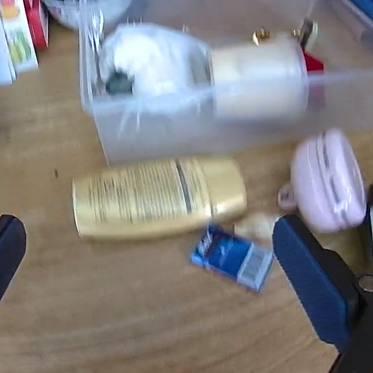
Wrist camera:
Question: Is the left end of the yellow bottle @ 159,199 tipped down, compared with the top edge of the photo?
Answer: yes

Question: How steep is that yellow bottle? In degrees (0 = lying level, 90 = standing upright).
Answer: 0 degrees

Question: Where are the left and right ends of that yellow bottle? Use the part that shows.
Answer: 74,213 and 243,181

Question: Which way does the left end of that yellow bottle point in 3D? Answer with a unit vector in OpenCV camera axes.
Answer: x=-0.96, y=0.18, z=-0.22

